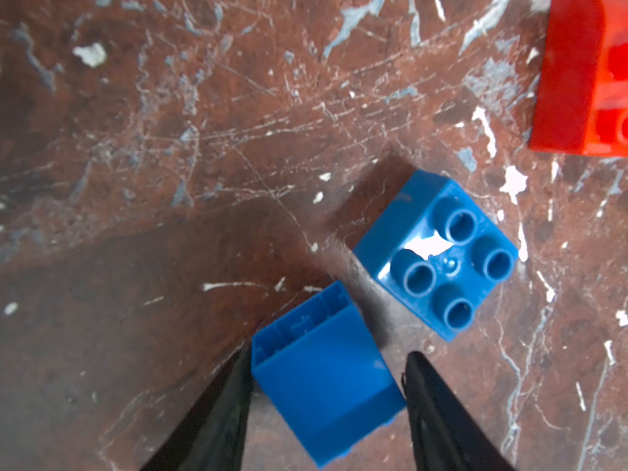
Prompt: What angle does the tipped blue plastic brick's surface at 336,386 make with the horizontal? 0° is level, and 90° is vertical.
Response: 2 degrees

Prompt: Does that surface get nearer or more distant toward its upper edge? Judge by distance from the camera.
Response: nearer

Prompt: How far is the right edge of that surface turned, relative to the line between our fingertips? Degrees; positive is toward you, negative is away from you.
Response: -10

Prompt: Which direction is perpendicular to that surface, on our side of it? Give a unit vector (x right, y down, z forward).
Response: [0.15, 0.29, -0.94]

